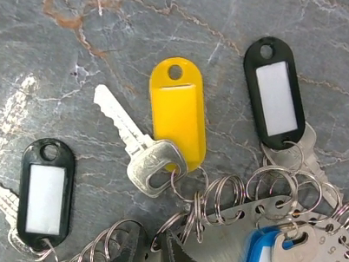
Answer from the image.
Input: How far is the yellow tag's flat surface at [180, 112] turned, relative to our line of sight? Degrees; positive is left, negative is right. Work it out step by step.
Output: Normal (right, down, forward): (0.08, 0.03, -1.00)
Result: -6
